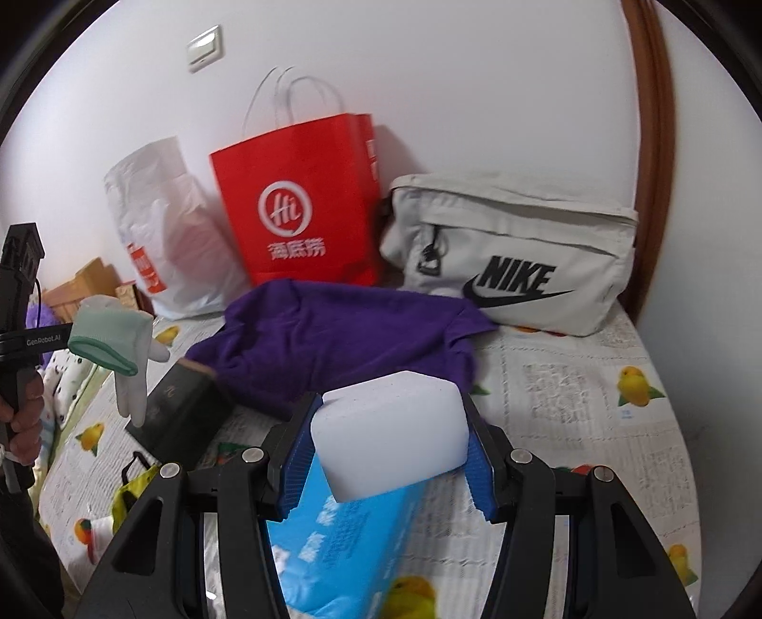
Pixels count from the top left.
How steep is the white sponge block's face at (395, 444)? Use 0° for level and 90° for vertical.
43 degrees
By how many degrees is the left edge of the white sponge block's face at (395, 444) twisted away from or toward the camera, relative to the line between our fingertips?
0 degrees
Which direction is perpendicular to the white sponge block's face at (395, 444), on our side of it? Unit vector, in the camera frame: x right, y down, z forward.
[-0.02, -0.20, -0.98]
